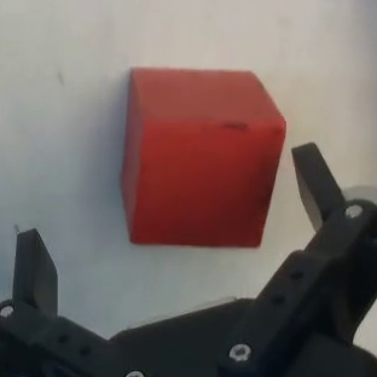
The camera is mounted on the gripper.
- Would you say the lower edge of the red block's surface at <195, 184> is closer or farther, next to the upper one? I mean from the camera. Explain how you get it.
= Normal (right, down, forward): [0.13, 0.46, -0.88]
Result: Farther.
